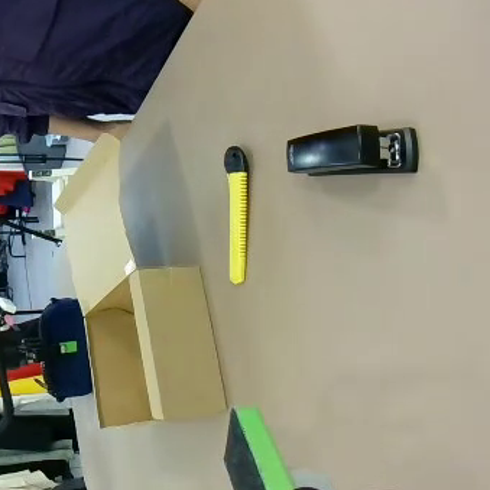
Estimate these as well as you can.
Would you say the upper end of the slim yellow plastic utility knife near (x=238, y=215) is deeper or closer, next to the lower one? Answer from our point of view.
Closer
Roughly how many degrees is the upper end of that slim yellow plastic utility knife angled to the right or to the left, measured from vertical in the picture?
To the left by 1 deg
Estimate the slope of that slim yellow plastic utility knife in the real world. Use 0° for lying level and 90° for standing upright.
4 deg
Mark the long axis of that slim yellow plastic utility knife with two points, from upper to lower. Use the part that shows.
(x=236, y=146) and (x=238, y=284)
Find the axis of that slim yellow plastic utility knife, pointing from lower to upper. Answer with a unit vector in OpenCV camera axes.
[0.01, -0.98, -0.20]
